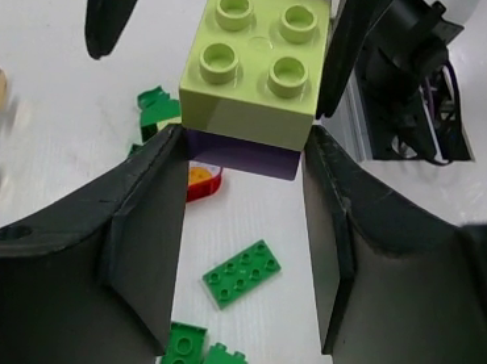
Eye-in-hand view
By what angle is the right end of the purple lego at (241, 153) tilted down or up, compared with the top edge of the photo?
12° down.

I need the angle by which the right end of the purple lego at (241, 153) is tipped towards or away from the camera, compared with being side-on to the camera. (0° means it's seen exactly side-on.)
4° away from the camera.

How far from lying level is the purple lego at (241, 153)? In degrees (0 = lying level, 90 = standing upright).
3°.

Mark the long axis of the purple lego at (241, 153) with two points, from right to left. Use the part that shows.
(298, 165) and (183, 141)

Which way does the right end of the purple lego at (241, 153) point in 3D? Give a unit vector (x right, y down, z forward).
[0.98, 0.20, 0.08]

